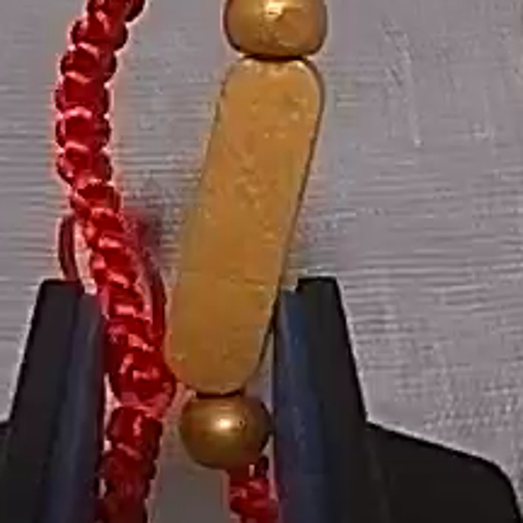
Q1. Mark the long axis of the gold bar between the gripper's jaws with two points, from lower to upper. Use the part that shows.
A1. 196,390 and 288,57

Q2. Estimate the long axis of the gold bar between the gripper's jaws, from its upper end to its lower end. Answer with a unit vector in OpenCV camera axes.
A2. x=-0.26, y=0.96, z=0.01

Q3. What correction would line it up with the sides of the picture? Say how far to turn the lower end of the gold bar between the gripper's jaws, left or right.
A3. Turn it 15 deg right.

